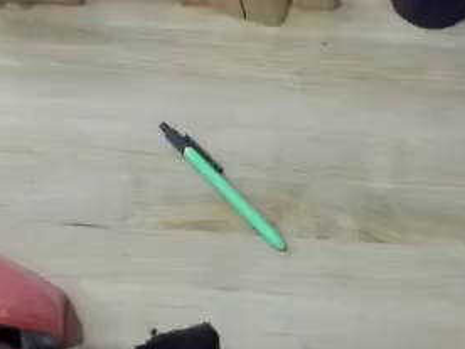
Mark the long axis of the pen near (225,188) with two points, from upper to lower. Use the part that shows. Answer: (163,121) and (283,250)
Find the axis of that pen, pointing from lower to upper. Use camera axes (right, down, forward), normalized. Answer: (-0.61, -0.64, 0.47)
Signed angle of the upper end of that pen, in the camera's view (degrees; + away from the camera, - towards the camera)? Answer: 28
